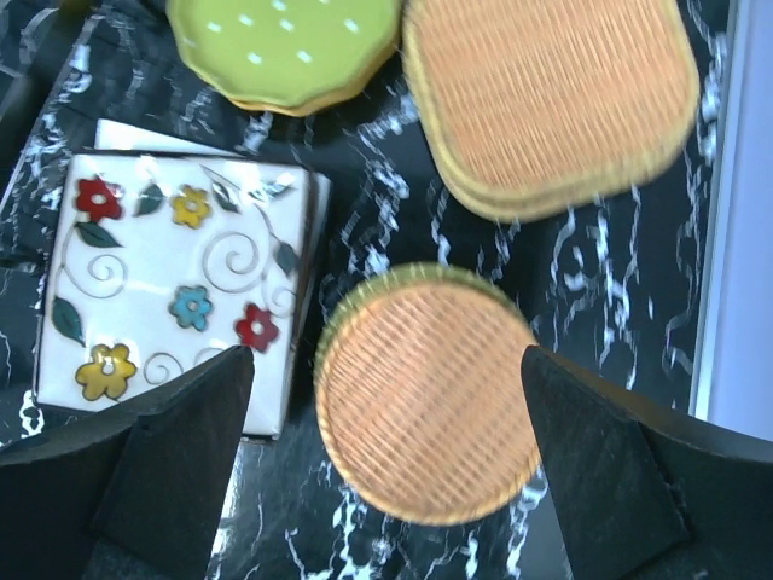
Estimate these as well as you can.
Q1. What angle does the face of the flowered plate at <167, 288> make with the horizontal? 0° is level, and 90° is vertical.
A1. 1°.

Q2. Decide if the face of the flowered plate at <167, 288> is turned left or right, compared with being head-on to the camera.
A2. Left.

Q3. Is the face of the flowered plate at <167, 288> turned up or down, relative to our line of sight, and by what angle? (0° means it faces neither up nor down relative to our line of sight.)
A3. 6° up.

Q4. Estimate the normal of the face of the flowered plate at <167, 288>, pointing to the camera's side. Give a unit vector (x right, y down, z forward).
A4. (-0.13, -0.09, -0.99)

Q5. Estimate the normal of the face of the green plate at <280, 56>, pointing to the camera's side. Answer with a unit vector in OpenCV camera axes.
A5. (-0.14, -0.14, -0.98)

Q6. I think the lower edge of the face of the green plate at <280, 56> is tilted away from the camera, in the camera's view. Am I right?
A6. Nope.

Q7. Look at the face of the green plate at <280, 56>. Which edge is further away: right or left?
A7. Left.

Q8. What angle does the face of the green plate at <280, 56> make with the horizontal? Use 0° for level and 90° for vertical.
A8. 4°.

